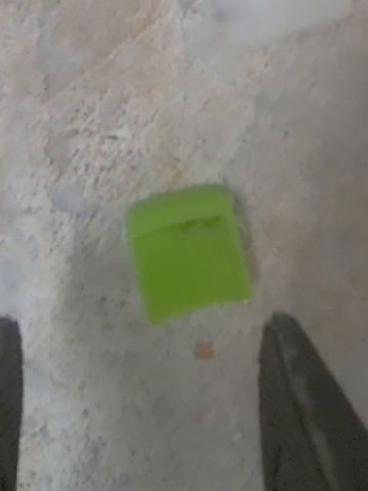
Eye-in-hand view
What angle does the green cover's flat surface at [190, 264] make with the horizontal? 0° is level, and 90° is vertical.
10°
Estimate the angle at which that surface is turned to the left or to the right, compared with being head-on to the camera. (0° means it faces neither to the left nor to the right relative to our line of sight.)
Right by 5°
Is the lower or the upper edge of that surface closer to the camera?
Upper
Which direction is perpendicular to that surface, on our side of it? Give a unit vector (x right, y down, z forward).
(0.07, 0.38, -0.92)
